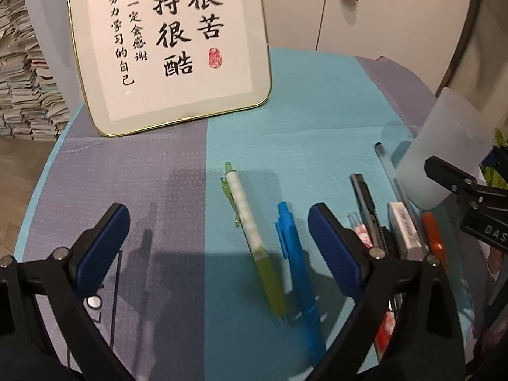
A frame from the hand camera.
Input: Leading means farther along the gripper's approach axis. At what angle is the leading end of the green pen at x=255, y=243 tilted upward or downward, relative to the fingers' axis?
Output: Up by 33°.
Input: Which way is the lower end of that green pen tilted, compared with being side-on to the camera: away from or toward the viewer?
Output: Toward.
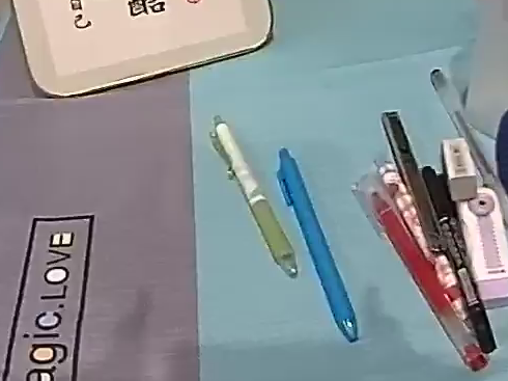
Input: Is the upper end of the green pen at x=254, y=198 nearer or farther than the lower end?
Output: Farther.
